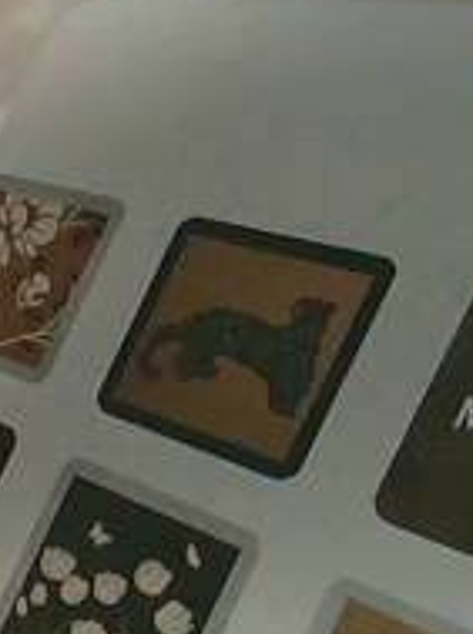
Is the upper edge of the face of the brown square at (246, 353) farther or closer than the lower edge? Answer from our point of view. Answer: farther
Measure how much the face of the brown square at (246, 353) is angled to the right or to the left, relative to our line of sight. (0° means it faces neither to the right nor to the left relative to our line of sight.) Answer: left by 29 deg
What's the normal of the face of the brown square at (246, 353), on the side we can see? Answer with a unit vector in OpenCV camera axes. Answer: [-0.47, -0.31, -0.83]
